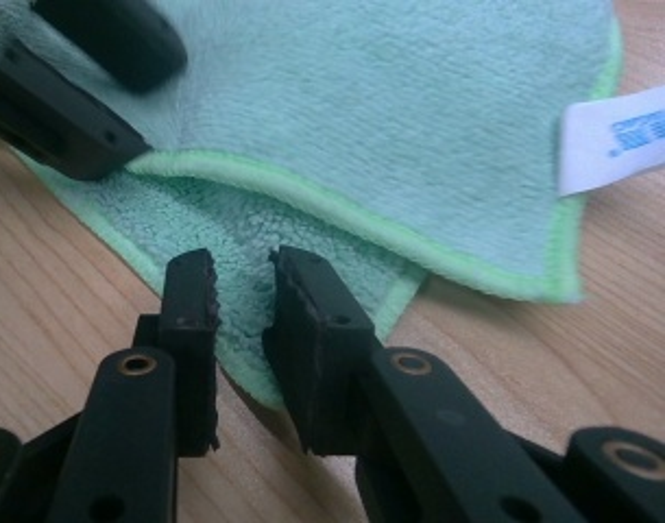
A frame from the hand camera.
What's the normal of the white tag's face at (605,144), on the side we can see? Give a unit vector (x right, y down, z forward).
(0.13, -0.16, -0.98)
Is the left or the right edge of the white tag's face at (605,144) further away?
the right edge
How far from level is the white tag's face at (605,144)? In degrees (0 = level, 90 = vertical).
18°
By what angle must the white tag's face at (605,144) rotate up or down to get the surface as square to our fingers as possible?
turn it 27° down
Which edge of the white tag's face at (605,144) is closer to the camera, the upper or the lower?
the lower edge
